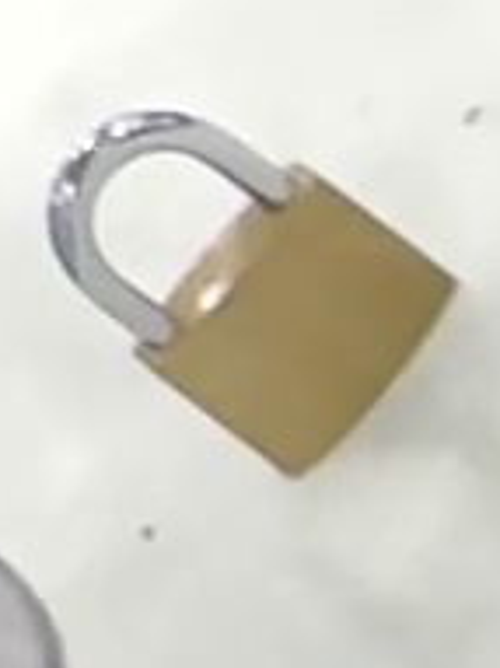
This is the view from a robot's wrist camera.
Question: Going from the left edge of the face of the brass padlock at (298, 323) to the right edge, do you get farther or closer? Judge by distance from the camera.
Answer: Farther.

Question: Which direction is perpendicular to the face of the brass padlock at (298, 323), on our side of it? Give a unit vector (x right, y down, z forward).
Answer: [0.30, 0.32, -0.90]

